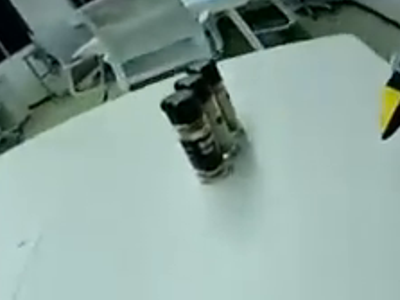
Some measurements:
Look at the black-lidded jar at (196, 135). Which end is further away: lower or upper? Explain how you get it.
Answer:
Ends: upper (175, 92); lower (216, 178)
Axis, lower to upper (right, down, forward): x=-0.37, y=-0.84, z=-0.40
Result: The lower end
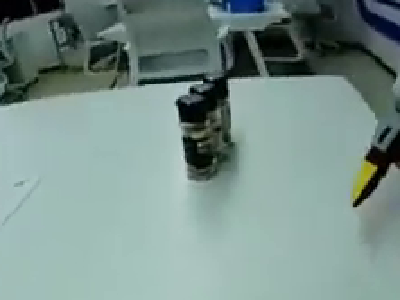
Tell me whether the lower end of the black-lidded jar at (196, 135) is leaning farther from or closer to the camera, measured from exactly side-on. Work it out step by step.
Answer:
Ends: lower (202, 179); upper (190, 92)
Axis, upper to lower (right, down, forward): x=0.11, y=0.92, z=0.37
Result: Farther from the camera
